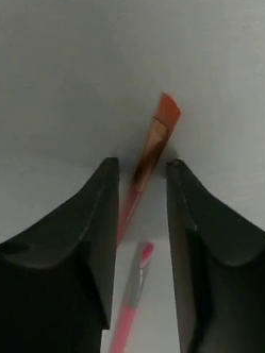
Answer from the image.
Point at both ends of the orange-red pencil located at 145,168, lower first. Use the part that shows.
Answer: 114,242 and 174,97
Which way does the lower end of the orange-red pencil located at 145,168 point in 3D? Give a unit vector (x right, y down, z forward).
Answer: (-0.28, 0.71, 0.64)
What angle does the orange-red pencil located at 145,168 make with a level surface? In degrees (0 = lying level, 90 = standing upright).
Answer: 1°
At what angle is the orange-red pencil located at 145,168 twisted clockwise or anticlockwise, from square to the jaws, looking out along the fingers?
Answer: 19° clockwise
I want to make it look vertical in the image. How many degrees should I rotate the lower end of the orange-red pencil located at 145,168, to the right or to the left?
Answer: turn it 23° to the right
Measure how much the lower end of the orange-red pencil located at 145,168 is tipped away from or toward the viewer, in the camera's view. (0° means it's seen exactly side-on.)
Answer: 40° away from the viewer
